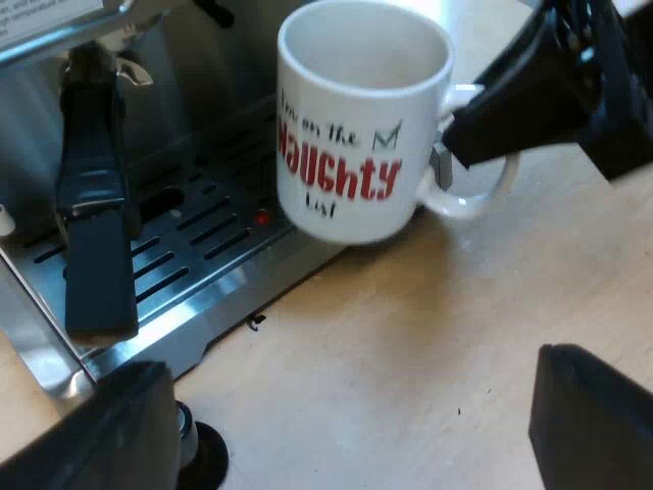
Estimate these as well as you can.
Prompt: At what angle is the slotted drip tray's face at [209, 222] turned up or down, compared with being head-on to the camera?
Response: 40° up.

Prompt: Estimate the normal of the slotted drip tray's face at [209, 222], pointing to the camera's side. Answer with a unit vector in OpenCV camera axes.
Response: [0.05, -0.61, -0.79]

